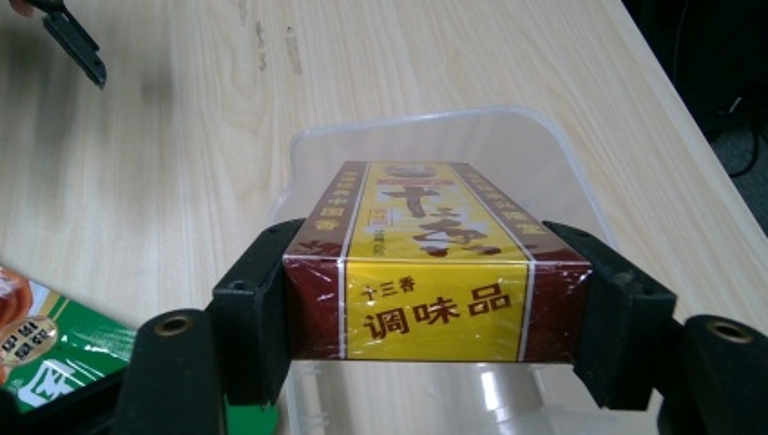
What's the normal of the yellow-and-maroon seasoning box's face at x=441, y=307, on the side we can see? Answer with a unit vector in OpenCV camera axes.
x=0.01, y=0.26, z=-0.96
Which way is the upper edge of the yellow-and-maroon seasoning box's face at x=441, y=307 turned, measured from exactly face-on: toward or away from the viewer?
Toward the viewer
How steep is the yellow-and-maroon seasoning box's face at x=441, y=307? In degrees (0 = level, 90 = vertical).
39°
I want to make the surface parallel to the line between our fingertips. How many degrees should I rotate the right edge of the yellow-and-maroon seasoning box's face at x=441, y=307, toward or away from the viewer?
0°
